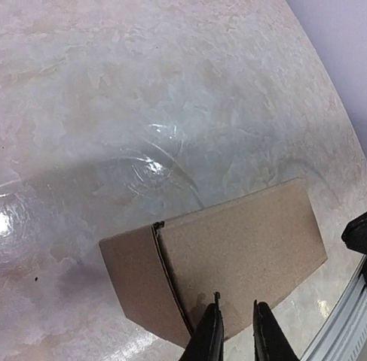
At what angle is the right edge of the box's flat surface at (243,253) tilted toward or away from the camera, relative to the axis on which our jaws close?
away by 40°
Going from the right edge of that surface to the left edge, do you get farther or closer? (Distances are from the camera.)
closer
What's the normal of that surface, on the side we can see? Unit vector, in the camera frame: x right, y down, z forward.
x=0.48, y=-0.26, z=-0.84
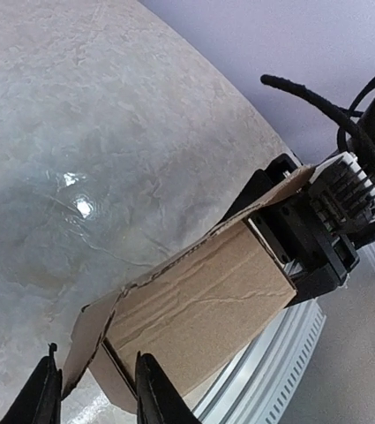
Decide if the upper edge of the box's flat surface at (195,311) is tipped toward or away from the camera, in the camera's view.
away
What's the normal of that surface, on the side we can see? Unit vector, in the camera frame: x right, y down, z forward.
x=0.31, y=-0.54, z=-0.78
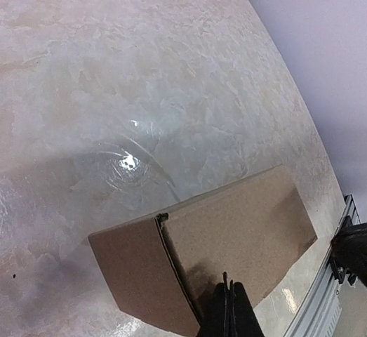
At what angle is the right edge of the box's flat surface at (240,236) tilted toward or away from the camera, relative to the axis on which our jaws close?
away by 44°
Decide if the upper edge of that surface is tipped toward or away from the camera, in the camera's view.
away
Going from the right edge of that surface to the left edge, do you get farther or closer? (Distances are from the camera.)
closer
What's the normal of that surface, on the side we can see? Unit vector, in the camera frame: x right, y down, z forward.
x=0.57, y=-0.32, z=-0.76
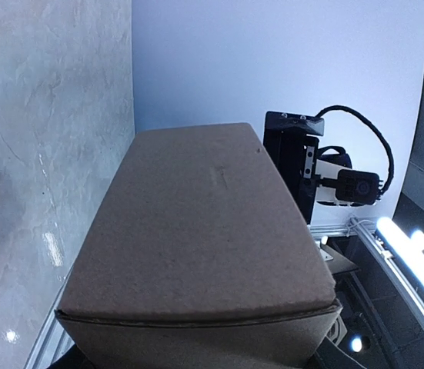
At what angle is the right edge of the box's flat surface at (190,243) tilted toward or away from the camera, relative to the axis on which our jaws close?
toward by 1°
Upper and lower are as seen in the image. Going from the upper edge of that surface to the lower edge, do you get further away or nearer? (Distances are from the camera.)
nearer
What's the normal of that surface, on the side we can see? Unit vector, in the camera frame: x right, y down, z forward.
x=-0.02, y=-0.85, z=-0.53
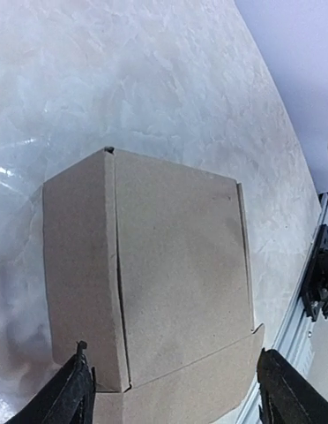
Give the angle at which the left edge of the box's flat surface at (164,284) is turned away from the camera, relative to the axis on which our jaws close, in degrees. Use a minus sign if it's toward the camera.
-47
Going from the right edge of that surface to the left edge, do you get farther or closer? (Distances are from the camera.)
closer
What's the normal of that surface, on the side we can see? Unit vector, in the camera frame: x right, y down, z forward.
x=0.71, y=-0.15, z=-0.69
